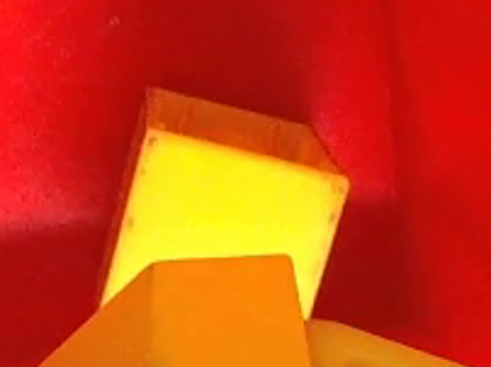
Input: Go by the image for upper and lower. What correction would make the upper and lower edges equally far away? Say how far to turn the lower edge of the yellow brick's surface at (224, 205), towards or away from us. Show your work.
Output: Normal (right, down, forward): (0.08, 0.35, -0.93)
Result: turn it 22 deg towards us
